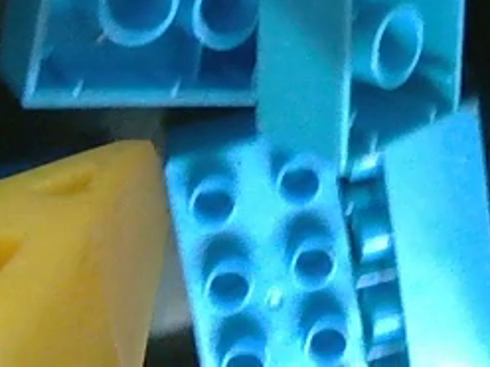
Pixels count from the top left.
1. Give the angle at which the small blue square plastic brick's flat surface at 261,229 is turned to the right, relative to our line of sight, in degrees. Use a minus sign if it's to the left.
3
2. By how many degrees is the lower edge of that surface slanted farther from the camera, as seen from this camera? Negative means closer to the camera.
25
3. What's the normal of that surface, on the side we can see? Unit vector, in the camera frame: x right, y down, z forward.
x=0.03, y=0.37, z=-0.93
